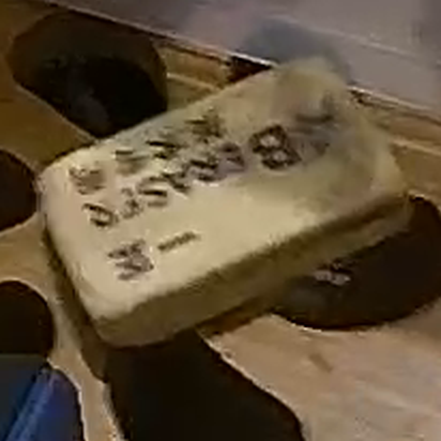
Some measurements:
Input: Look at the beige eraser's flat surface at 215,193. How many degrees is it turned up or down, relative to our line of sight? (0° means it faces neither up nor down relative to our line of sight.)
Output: 36° up
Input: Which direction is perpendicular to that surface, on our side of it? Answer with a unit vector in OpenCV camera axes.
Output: x=-0.12, y=-0.56, z=-0.82
